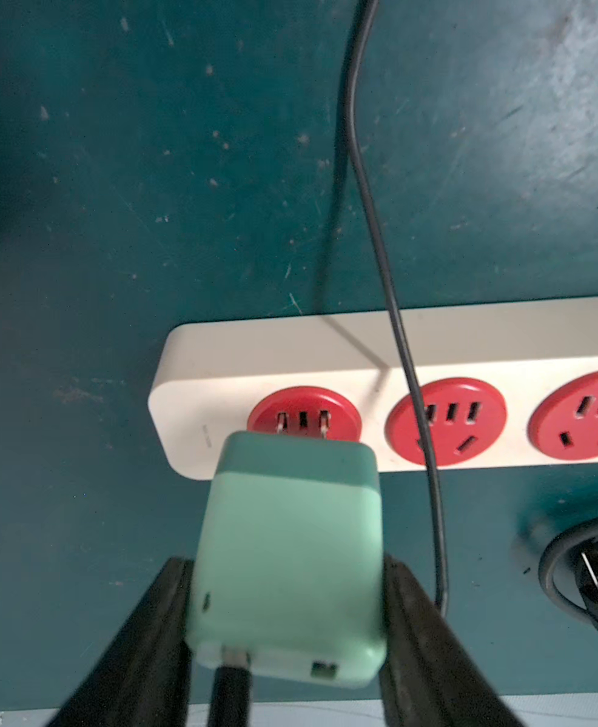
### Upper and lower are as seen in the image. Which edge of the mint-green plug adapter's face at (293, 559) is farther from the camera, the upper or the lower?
upper

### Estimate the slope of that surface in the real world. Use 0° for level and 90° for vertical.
78 deg

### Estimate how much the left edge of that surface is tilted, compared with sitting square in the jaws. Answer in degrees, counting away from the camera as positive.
-1

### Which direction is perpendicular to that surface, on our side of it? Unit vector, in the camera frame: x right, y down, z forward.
[0.03, -0.62, -0.78]

